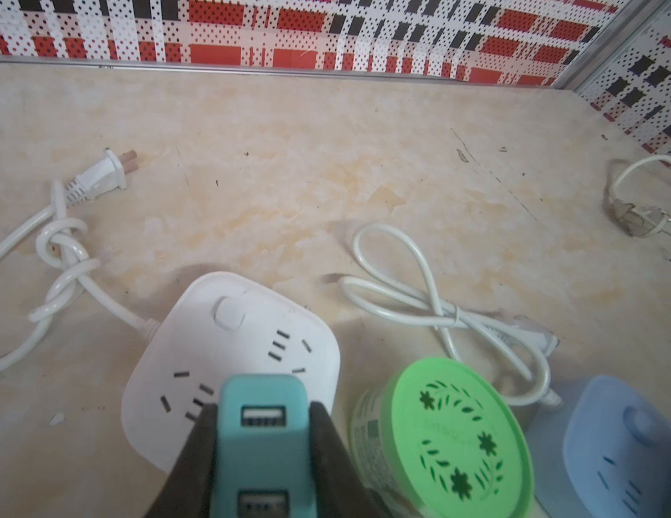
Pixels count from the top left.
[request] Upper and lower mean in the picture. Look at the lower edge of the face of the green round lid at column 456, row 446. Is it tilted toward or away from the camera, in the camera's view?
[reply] toward
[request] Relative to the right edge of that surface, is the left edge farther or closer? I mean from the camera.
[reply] closer
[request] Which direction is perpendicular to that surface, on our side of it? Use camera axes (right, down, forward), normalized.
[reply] x=0.41, y=-0.51, z=-0.76
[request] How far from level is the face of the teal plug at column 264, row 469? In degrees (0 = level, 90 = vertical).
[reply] 16°
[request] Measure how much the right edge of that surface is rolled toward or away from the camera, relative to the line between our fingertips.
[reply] 0°
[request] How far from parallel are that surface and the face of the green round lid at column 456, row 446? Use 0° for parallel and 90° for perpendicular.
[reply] 17°
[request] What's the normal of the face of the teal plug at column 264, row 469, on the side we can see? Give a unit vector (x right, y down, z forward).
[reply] x=0.24, y=-0.33, z=-0.91
